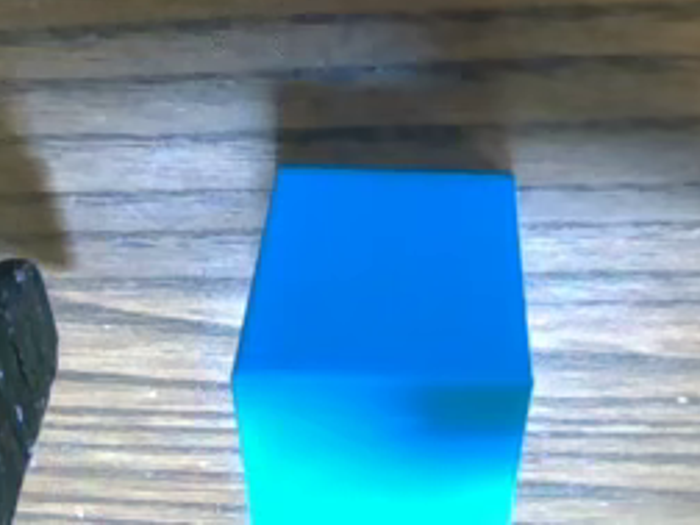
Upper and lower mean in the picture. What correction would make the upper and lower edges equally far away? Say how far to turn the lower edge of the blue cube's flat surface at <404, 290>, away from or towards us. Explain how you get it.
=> Normal (right, down, forward): [0.00, -0.65, -0.76]
Result: Turn it away from us by 39 deg.
